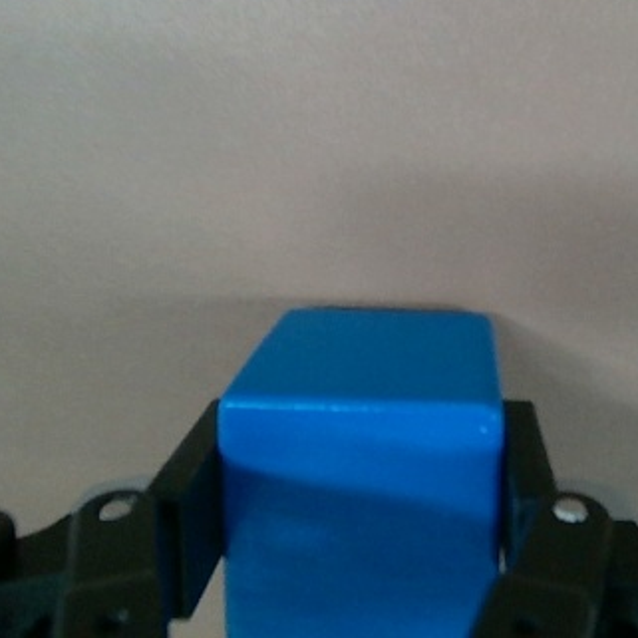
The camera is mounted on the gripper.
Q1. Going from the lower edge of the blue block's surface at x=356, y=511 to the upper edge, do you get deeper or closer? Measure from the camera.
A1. Closer

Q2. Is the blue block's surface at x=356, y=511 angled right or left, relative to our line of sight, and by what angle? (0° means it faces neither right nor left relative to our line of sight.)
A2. Left by 5°

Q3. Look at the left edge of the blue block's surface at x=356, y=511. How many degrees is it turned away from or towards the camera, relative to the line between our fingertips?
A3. 0°

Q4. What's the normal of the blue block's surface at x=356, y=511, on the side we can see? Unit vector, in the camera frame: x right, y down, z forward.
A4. [-0.13, 0.24, -0.96]

